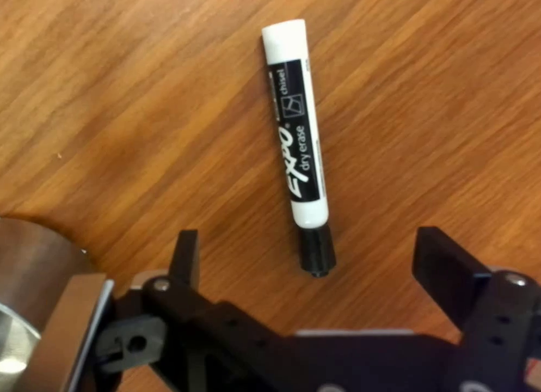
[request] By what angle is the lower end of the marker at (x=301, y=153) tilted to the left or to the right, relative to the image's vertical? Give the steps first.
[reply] Ends: lower (x=319, y=277); upper (x=282, y=22)
Result: 8° right
